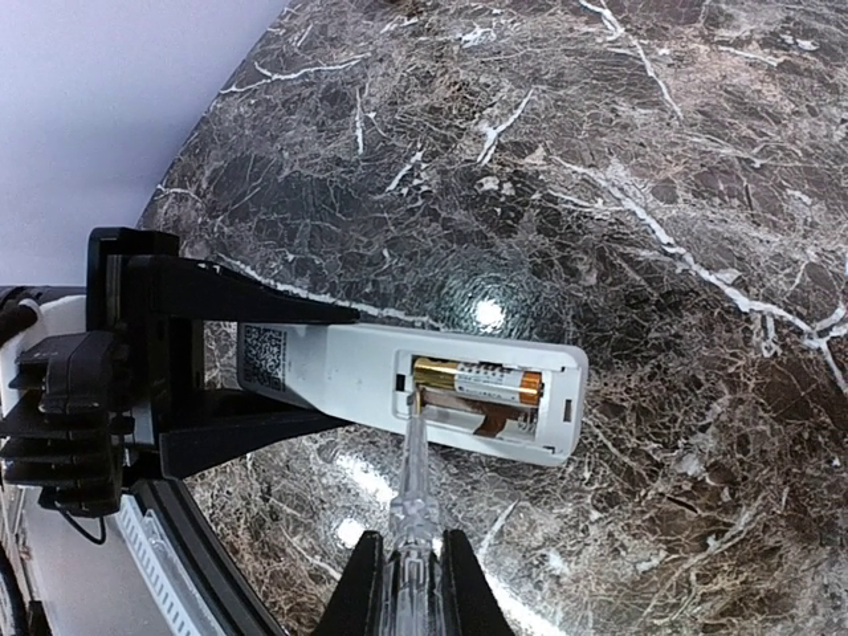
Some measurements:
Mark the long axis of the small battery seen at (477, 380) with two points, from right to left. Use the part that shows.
(542, 389) and (412, 370)
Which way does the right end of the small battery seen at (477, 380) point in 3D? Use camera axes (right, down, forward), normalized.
[0.86, 0.07, -0.50]
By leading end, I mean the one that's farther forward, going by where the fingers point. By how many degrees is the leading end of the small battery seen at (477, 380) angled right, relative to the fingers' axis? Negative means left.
-60
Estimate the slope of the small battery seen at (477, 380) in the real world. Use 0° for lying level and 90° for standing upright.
0 degrees.
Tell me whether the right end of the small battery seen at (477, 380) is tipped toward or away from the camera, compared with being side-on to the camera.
Toward.
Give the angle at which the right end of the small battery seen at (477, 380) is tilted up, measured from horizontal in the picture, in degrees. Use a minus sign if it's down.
-8
